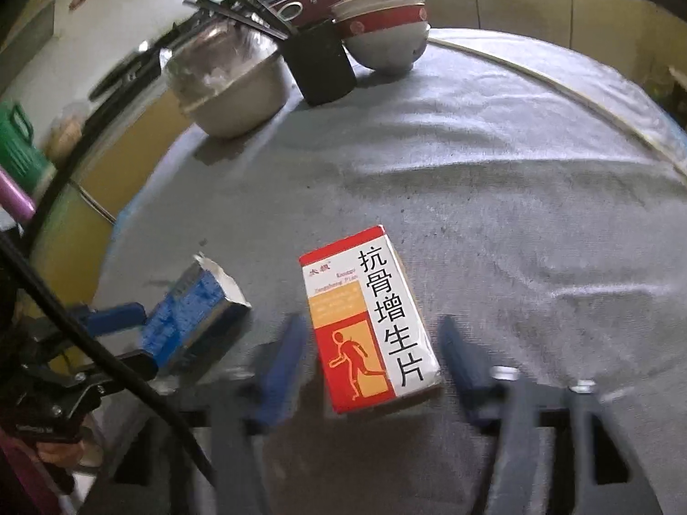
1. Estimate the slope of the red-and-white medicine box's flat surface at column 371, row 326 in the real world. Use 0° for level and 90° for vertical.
5 deg.
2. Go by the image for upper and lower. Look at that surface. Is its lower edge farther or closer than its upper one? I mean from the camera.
Closer.
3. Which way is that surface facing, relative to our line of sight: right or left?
Left.
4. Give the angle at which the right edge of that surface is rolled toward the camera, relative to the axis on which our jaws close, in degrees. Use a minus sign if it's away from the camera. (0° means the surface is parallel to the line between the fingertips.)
13
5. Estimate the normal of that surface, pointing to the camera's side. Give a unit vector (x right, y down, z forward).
[-0.29, -0.53, -0.79]
